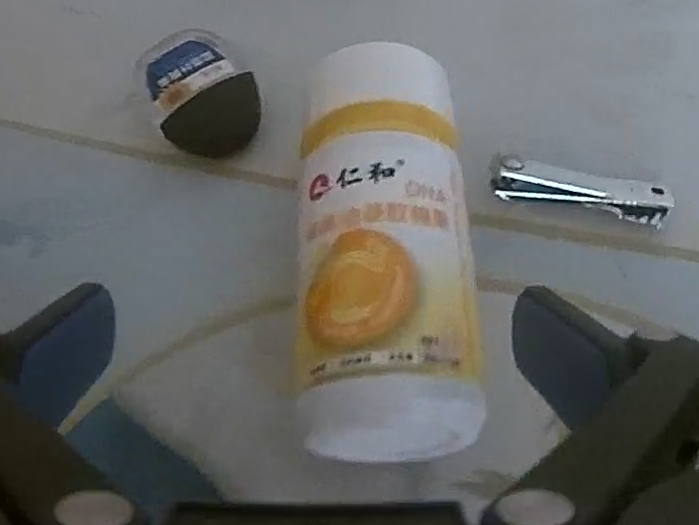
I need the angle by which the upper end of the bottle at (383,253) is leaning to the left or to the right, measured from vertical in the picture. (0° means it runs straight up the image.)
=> 2° left
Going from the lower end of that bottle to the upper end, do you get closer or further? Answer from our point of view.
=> further
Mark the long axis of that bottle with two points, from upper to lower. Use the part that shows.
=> (373,43) and (389,462)
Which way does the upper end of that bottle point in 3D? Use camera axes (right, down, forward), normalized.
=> [-0.01, -0.89, 0.45]
